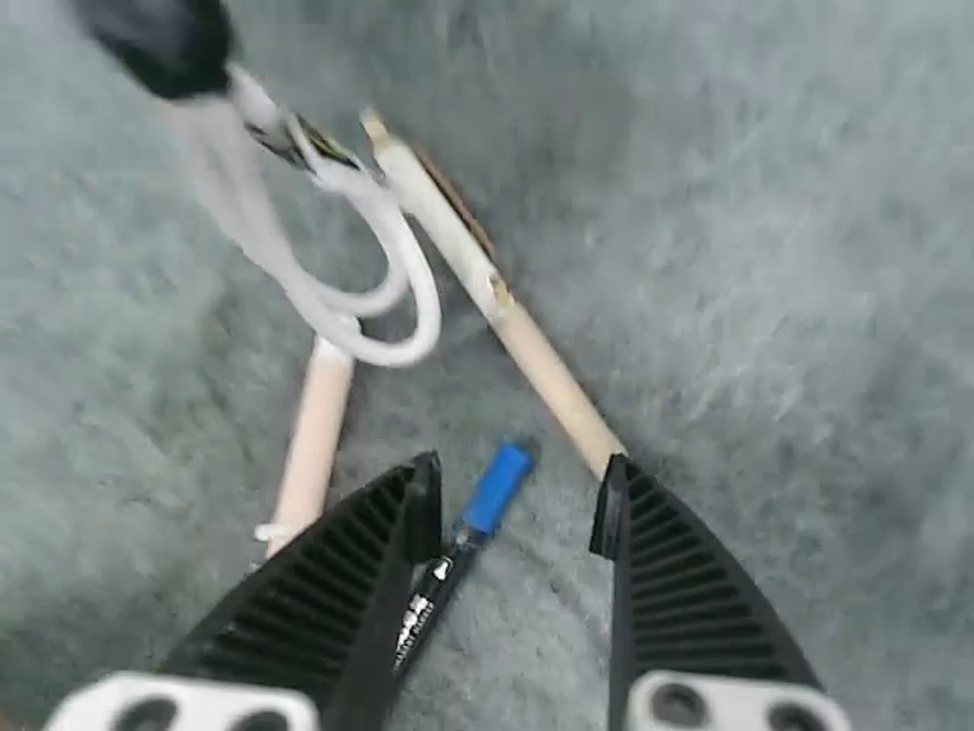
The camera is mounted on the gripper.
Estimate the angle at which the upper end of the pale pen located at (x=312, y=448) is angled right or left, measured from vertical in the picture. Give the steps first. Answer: Ends: upper (x=339, y=343); lower (x=282, y=559)
Result: 15° right
